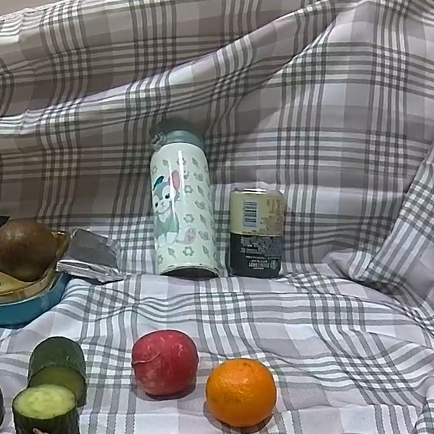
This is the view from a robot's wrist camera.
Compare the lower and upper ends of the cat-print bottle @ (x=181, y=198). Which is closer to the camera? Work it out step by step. Ends: upper (x=175, y=119); lower (x=187, y=277)
Axis, lower to upper (right, down, forward): (-0.08, -0.88, 0.47)
Result: Lower
